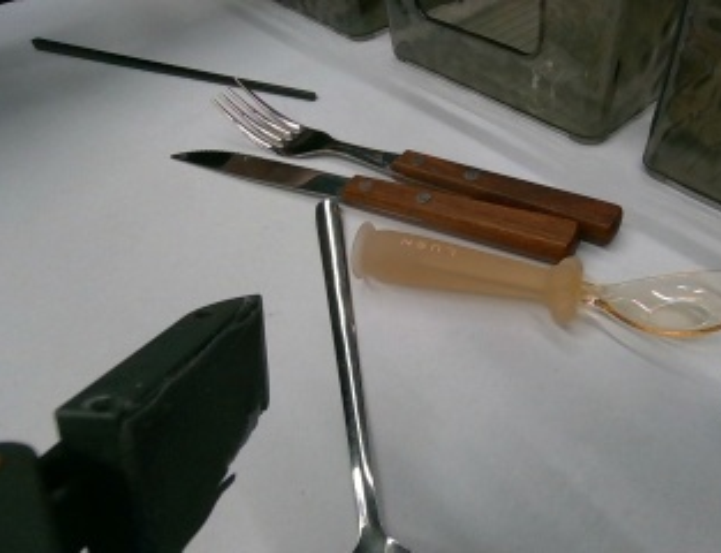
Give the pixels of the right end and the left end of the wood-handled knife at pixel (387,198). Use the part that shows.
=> (577,243) and (175,148)
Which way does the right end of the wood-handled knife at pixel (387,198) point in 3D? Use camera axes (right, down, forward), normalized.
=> [0.79, 0.26, -0.55]
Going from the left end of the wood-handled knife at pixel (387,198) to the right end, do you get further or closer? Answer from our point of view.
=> closer
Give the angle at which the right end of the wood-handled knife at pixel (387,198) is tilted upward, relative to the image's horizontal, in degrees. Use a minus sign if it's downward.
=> -13
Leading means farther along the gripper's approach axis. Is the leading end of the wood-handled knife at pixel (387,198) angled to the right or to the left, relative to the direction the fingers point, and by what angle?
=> 61° to the left
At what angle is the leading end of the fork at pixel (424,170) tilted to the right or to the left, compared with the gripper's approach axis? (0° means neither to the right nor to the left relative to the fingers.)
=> 59° to the left
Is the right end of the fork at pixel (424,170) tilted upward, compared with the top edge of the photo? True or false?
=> false
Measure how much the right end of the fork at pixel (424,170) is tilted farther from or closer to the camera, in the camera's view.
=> 38° closer to the camera
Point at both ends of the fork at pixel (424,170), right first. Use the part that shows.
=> (621,220) and (212,117)
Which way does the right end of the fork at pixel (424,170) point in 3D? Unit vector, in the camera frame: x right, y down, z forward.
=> [0.76, 0.30, -0.58]
